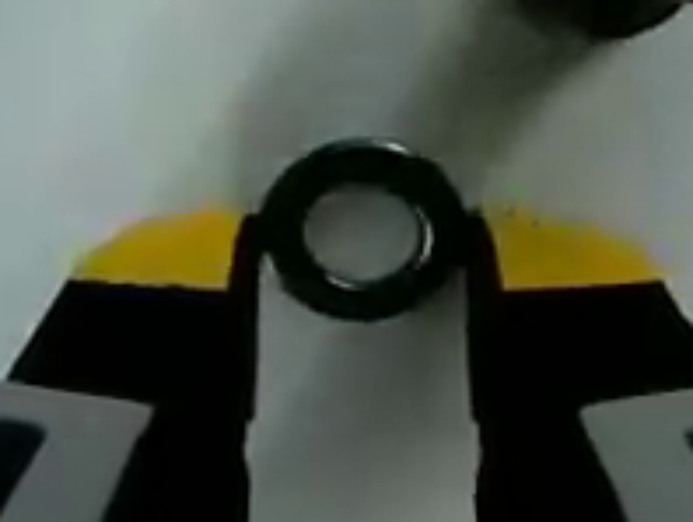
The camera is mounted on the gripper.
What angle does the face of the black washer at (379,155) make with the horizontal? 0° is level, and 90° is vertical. 2°.
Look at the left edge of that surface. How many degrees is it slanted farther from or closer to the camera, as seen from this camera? Closer by 2°.
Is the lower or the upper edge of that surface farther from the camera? Lower.
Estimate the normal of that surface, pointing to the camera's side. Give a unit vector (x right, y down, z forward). (-0.01, 0.39, -0.92)
